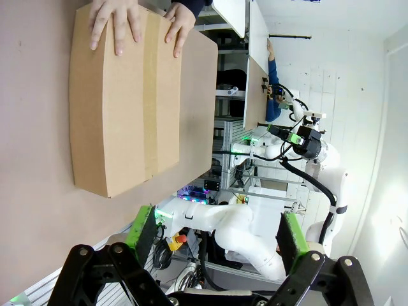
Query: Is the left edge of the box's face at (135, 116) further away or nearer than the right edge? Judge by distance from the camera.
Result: Nearer
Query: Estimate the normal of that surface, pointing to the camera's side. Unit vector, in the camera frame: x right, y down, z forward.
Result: [0.91, 0.12, -0.39]
